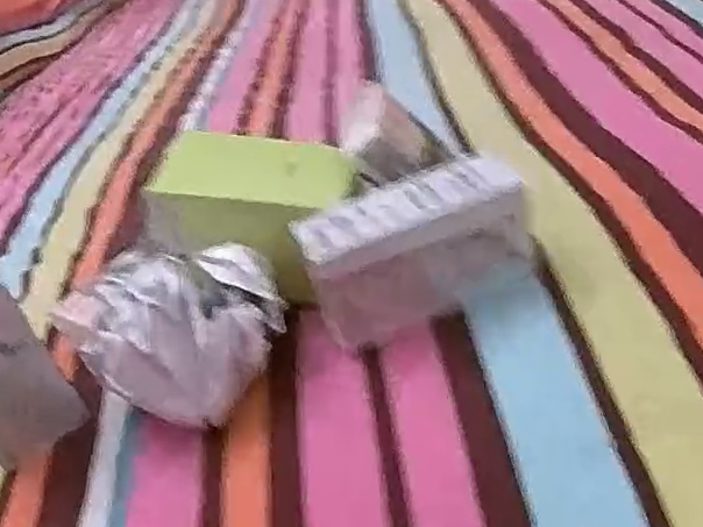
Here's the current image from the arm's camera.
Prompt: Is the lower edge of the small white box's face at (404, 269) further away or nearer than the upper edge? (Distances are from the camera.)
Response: Further away.

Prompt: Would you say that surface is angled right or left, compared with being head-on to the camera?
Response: Right.

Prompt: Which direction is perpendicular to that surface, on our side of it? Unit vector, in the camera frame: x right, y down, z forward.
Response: x=0.30, y=0.47, z=-0.83

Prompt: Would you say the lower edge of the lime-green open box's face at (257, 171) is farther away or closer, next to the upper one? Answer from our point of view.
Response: Closer.

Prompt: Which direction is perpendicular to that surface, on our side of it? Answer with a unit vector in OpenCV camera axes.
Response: x=0.04, y=-0.79, z=-0.61

